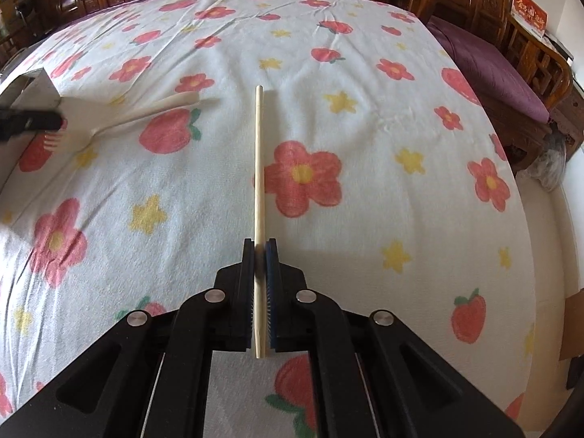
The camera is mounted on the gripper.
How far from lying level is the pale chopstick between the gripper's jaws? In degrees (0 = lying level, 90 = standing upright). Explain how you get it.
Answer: Ends: upper (258, 85); lower (261, 358)
Axis, lower to upper (right, down, forward): (-0.07, -0.91, 0.42)
Up: (0.07, -0.41, -0.91)
Result: 1 degree.
